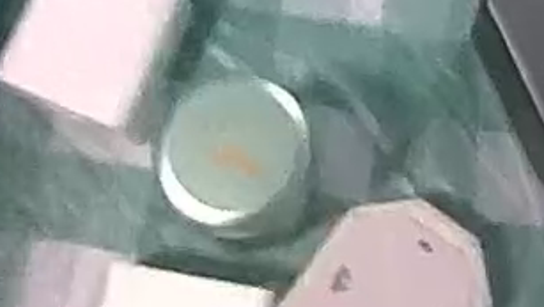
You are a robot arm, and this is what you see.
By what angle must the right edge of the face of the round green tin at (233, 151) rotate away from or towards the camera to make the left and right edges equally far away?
turn it 8 deg away from the camera

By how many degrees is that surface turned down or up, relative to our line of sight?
13 deg up

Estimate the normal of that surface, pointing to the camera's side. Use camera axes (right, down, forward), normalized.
x=-0.10, y=-0.21, z=-0.97

